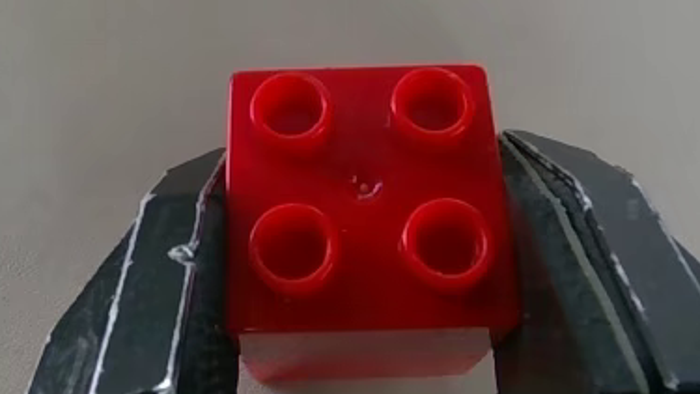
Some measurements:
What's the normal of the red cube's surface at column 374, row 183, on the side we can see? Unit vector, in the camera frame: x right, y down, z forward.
[0.01, -0.34, -0.94]

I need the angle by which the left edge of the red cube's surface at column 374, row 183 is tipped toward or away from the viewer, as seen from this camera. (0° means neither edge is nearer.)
Toward the viewer by 2 degrees

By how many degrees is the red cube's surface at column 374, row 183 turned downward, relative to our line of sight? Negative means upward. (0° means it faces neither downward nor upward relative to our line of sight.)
-21

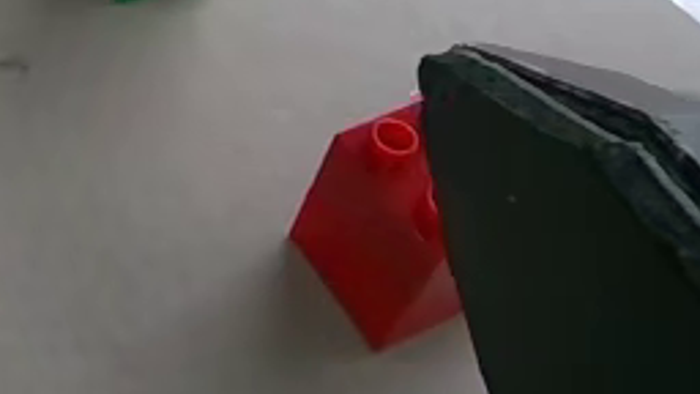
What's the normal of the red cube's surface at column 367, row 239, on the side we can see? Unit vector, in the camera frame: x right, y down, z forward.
[-0.72, 0.36, -0.60]

